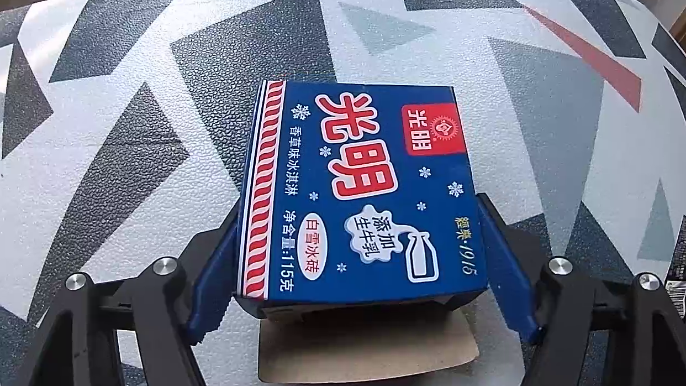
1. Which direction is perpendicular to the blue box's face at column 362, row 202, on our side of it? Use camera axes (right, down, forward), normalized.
[0.07, -0.41, -0.91]
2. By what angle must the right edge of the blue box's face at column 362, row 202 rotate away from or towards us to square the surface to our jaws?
Turn it 6 degrees towards us
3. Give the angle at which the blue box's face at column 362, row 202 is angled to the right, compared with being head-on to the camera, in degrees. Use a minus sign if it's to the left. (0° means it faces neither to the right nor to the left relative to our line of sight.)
7
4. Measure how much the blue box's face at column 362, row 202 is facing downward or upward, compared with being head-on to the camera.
23 degrees upward
